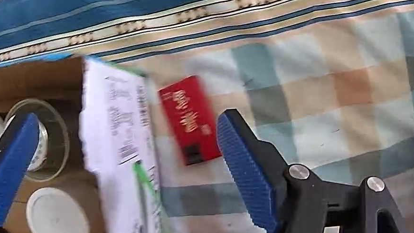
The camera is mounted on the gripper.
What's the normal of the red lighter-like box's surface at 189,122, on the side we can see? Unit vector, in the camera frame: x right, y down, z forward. [-0.15, 0.09, -0.98]
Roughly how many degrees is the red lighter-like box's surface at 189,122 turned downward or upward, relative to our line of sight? Down by 6°.
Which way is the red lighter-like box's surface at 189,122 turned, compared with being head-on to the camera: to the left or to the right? Left.
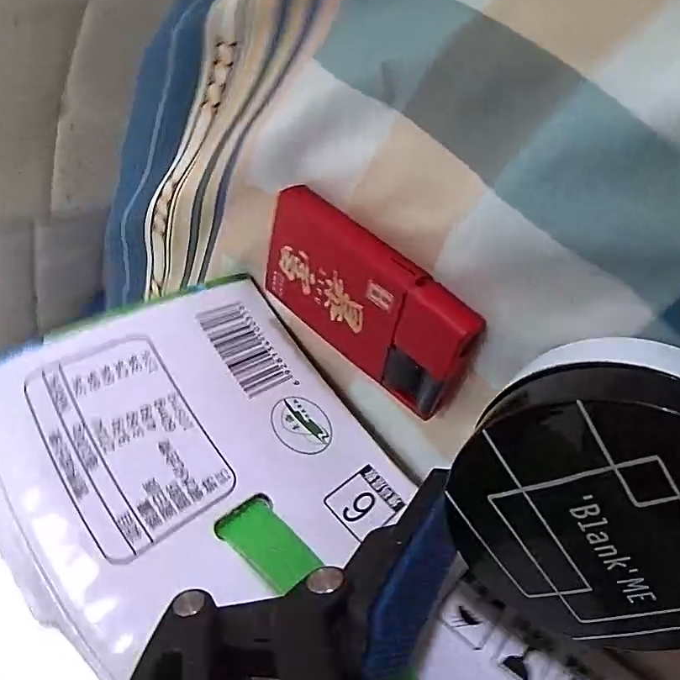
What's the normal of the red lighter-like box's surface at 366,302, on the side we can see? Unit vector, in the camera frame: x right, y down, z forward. [-0.67, 0.34, -0.66]
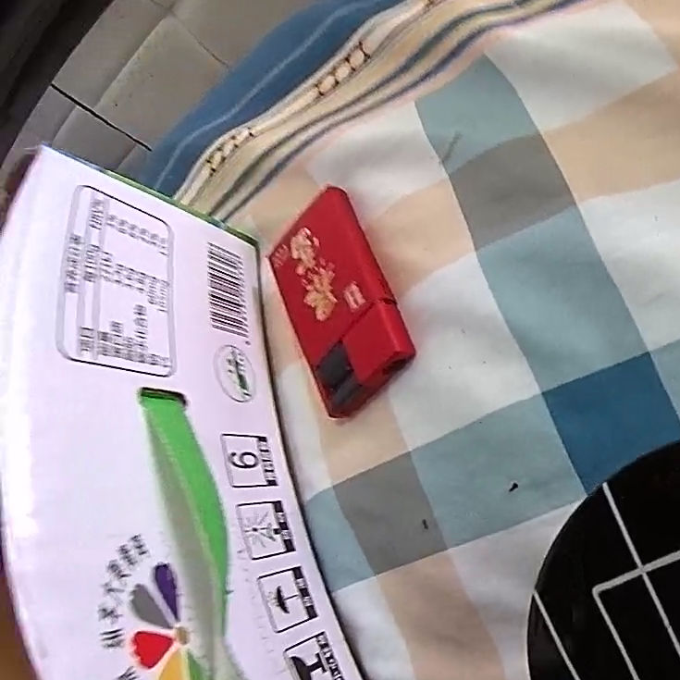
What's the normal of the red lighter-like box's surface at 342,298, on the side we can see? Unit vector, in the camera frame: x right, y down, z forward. [-0.64, -0.15, -0.75]
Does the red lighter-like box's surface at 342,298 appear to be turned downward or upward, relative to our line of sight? Up.
